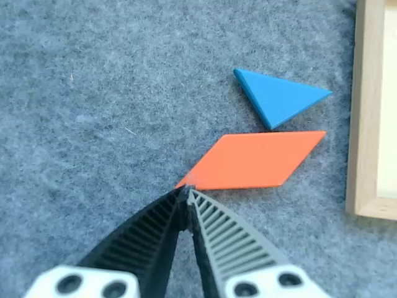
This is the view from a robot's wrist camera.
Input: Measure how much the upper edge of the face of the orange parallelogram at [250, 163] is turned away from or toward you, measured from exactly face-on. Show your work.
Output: Normal (right, down, forward): x=-0.02, y=-0.10, z=-0.99
Result: away from me by 3 degrees
